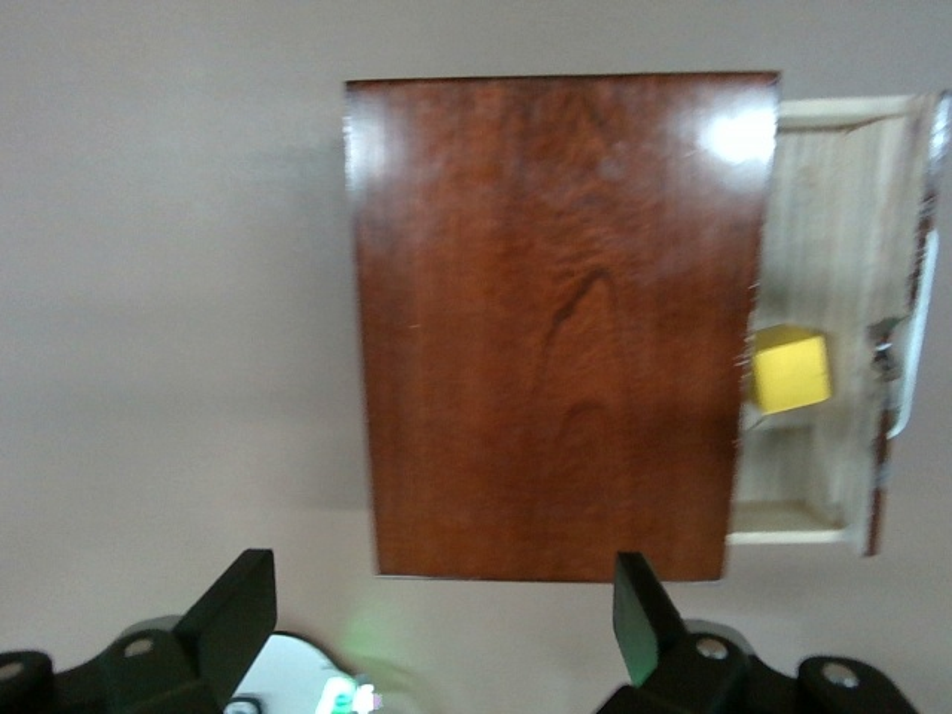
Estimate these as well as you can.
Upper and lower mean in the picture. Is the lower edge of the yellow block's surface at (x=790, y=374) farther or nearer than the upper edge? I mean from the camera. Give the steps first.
Normal (right, down, forward): x=-0.07, y=0.25, z=-0.97
Result: Farther.
